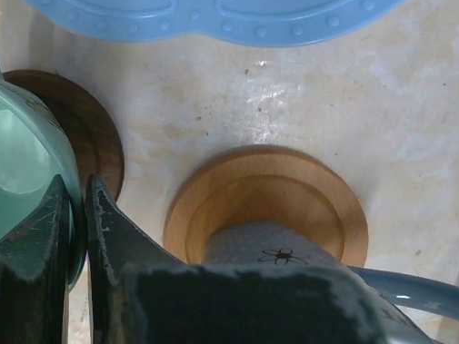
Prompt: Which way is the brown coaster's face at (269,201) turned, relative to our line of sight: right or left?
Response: Right

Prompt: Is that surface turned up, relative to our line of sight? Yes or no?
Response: No

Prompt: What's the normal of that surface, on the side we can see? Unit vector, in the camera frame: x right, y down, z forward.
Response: (0.17, 0.31, -0.94)

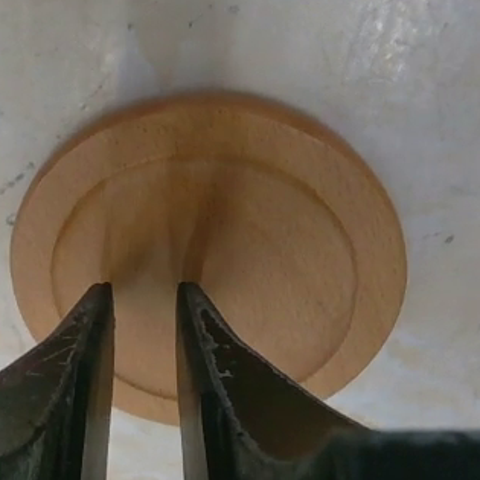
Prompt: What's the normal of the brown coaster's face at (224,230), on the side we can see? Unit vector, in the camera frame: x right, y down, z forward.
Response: (-0.02, 0.53, -0.85)

